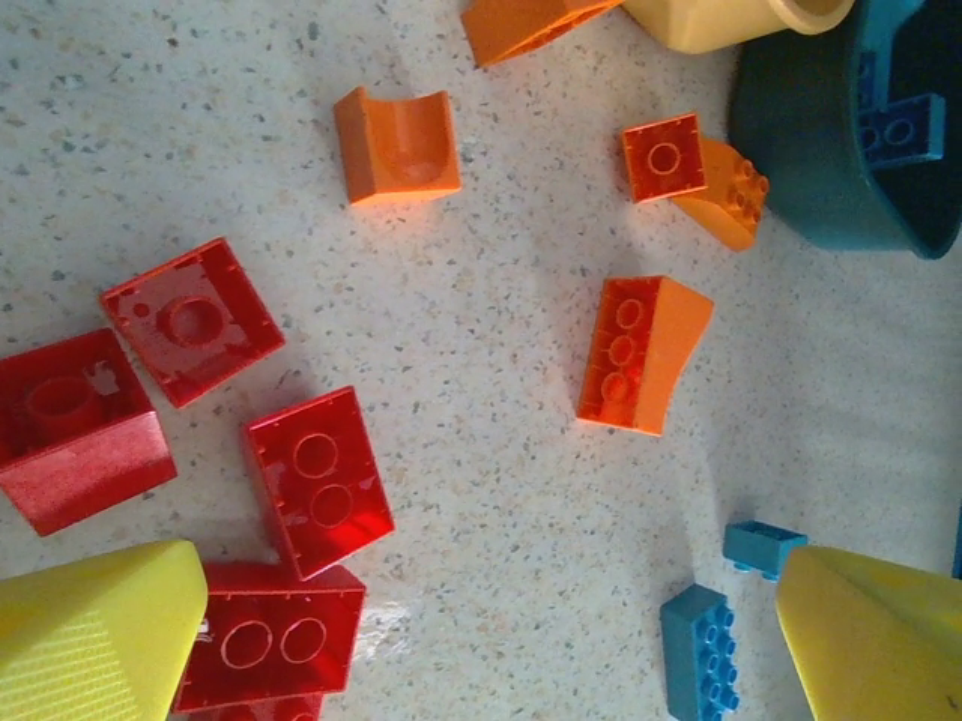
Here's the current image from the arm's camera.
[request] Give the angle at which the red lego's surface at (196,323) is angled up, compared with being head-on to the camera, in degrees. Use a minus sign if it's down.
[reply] 0
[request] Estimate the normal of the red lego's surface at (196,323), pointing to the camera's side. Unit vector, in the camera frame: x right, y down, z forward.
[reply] [0.54, 0.06, -0.84]
